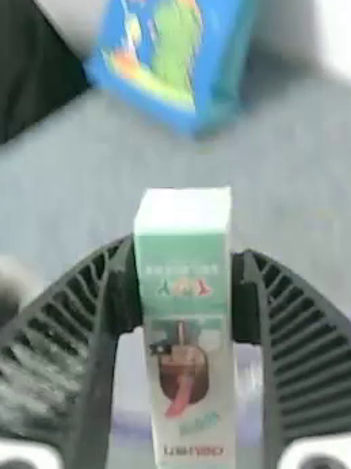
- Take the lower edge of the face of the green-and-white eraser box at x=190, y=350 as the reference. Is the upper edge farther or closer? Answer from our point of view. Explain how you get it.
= Normal (right, down, forward): [-0.11, 0.56, -0.82]
Result: Closer.
